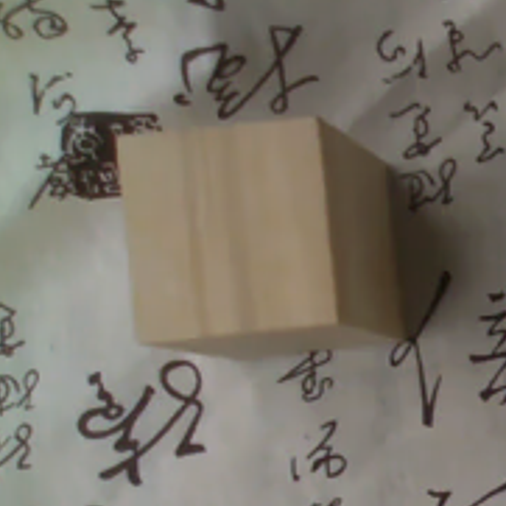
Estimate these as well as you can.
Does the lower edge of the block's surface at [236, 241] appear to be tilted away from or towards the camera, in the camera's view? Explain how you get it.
Normal (right, down, forward): [-0.38, -0.19, -0.90]
Result: towards
